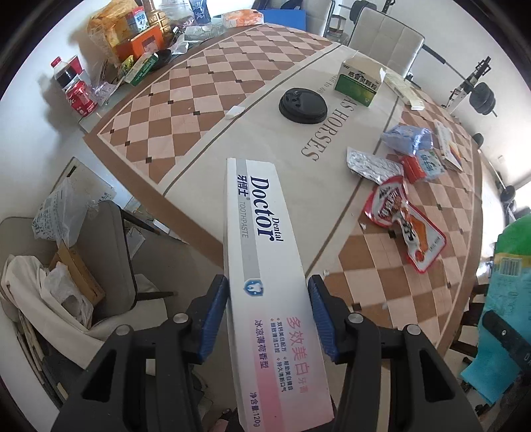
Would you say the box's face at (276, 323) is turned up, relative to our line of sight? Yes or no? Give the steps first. Normal (right, down, forward): [0.20, -0.70, -0.69]
Result: Yes
